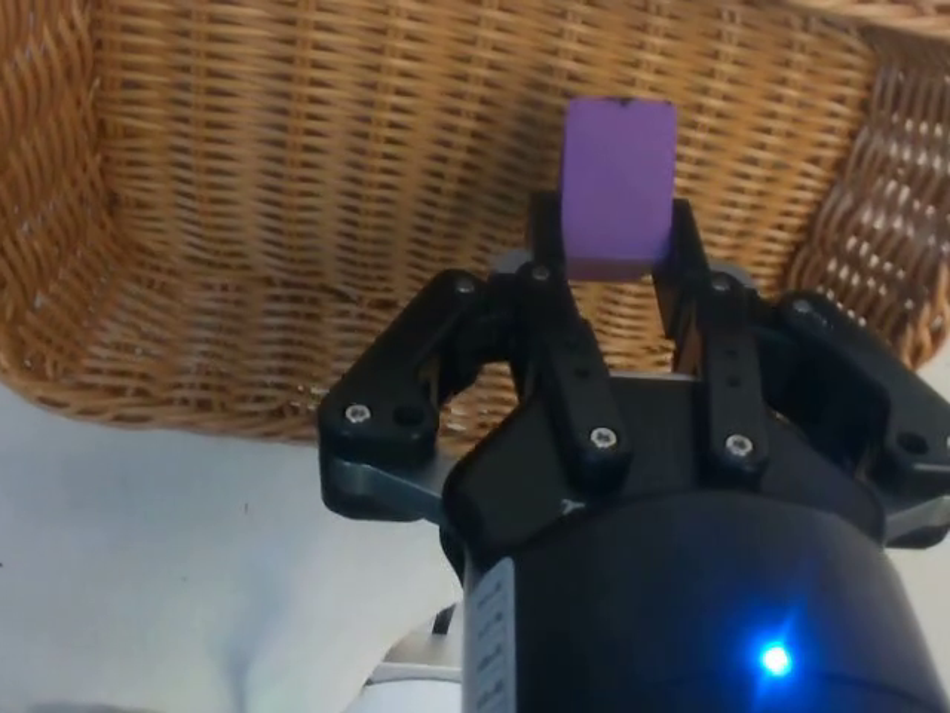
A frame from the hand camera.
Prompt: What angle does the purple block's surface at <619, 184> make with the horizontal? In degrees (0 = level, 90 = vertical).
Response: 44°

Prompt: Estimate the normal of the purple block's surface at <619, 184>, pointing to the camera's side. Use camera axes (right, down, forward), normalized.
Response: (-0.03, -0.04, -1.00)

